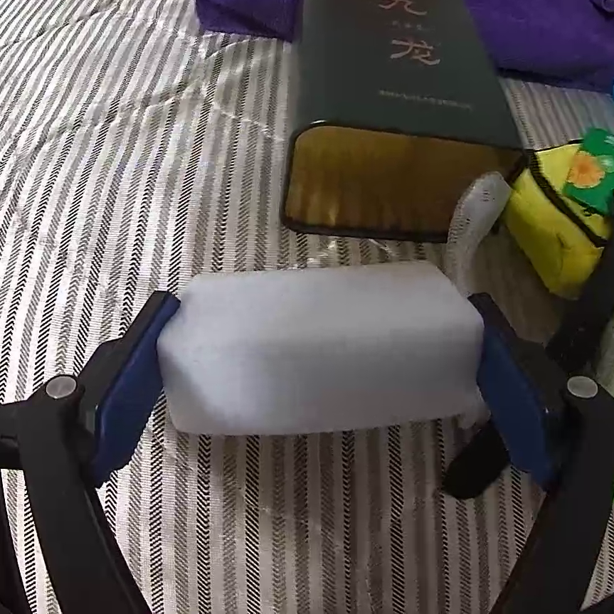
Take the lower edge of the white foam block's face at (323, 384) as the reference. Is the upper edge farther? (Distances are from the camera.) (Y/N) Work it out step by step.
Normal (right, down, forward): [0.02, 0.46, -0.89]
Result: N
